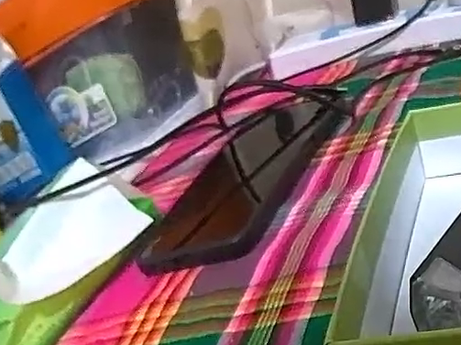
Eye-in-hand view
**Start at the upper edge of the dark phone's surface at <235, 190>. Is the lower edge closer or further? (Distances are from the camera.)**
closer

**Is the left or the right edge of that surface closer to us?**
right

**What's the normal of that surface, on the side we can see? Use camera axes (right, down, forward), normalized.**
x=-0.38, y=-0.86, z=-0.35

